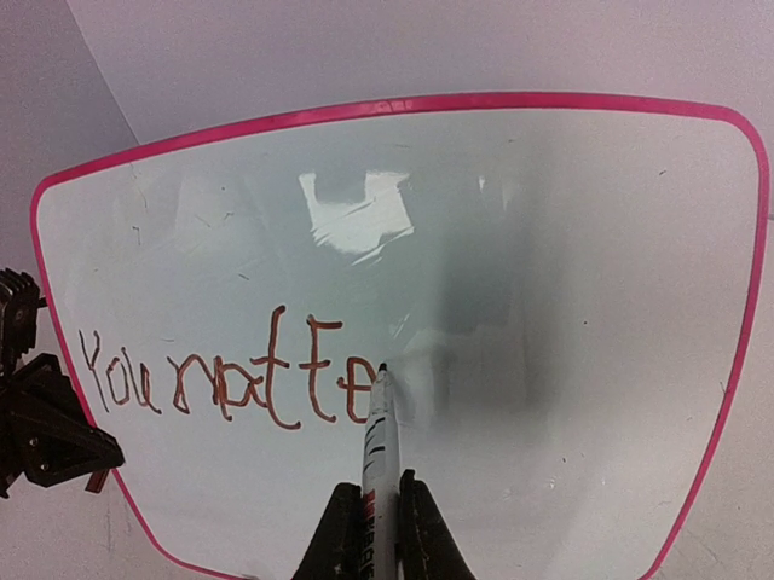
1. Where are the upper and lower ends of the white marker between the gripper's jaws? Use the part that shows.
[383, 364] and [379, 579]
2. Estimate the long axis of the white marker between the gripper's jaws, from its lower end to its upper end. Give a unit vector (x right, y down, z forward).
(0.00, -0.17, 0.99)
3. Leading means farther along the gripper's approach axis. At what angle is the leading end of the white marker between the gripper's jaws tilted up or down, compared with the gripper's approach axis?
down by 16°
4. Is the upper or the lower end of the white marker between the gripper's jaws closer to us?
lower
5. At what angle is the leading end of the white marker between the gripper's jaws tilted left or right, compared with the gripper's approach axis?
right by 1°
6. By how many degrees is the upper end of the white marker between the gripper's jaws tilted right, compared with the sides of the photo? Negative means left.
1
